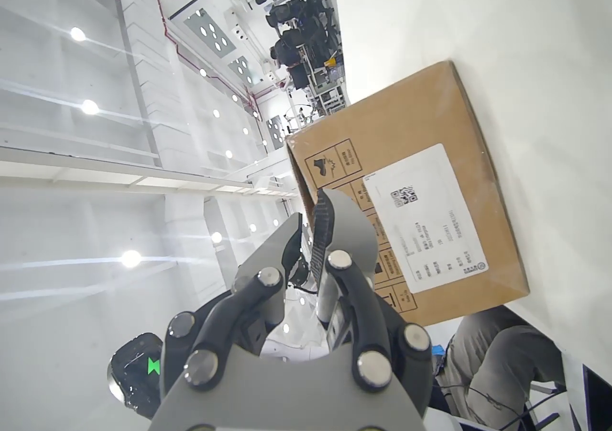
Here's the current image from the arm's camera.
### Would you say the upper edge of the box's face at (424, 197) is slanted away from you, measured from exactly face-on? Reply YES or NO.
NO

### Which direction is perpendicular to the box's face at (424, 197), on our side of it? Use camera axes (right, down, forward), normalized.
[-0.22, 0.21, -0.95]

